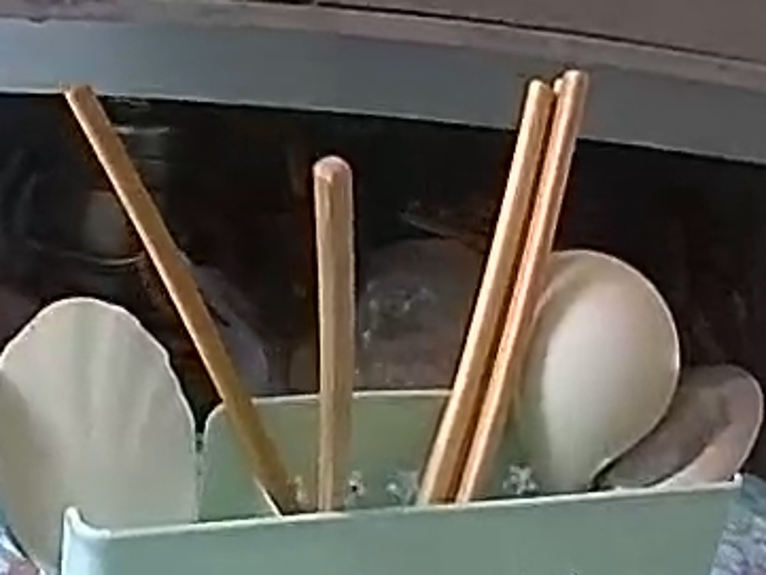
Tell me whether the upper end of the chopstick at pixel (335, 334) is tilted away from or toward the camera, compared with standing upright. Toward
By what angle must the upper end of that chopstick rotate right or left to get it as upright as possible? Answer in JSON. {"turn": "right", "degrees": 6}
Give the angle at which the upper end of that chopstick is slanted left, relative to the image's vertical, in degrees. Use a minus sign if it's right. 0
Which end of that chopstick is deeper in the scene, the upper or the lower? Lower
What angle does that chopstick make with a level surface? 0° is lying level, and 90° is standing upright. 68°
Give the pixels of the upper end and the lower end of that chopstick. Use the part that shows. (333, 158) and (331, 510)
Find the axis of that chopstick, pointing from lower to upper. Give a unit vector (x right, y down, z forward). (0.03, -0.72, -0.70)
